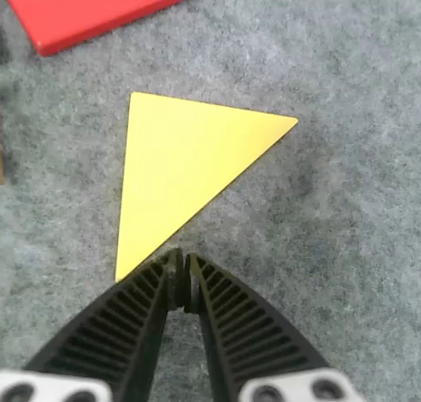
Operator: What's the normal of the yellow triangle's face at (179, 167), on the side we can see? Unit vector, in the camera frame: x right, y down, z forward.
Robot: [0.27, -0.07, -0.96]
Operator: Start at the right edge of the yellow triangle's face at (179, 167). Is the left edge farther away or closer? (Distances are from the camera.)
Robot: Closer
